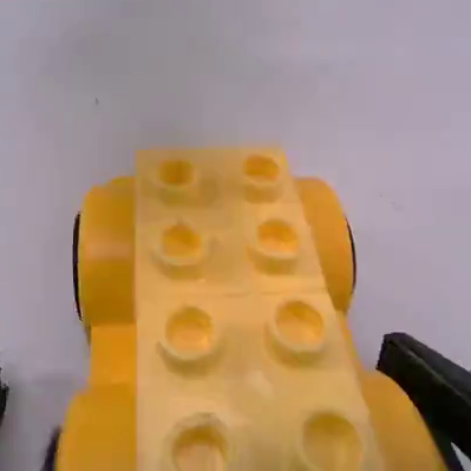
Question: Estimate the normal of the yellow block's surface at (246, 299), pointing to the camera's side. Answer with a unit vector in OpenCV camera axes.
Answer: (0.09, -0.60, -0.79)

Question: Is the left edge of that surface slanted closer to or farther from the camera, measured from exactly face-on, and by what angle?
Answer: 7° closer

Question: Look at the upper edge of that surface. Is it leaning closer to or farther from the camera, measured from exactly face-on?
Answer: farther

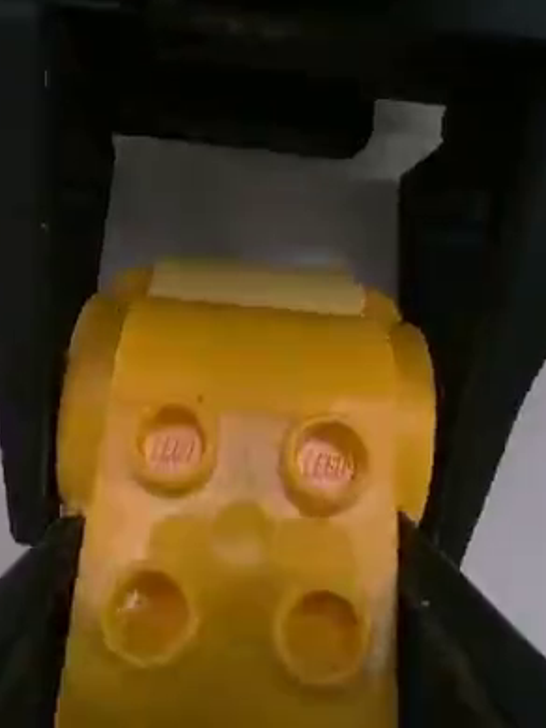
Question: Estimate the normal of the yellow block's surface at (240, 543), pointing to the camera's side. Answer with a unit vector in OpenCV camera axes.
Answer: (0.09, -0.23, -0.97)

